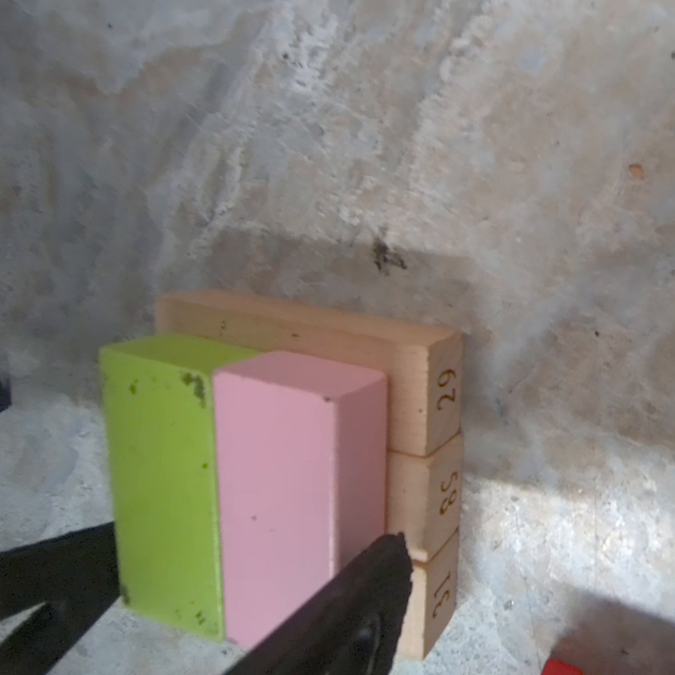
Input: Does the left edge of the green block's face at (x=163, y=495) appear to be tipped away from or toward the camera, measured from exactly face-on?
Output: Away
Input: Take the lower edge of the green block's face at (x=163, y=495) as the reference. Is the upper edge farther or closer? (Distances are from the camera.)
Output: Closer
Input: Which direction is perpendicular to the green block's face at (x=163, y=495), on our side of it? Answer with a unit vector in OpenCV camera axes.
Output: x=-0.69, y=0.21, z=-0.70
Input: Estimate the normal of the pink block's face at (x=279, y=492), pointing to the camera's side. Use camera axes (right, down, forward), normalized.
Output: x=-0.68, y=0.20, z=-0.71
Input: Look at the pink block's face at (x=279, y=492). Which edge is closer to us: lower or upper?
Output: Upper
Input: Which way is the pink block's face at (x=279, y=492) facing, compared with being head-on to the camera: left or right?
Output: Left
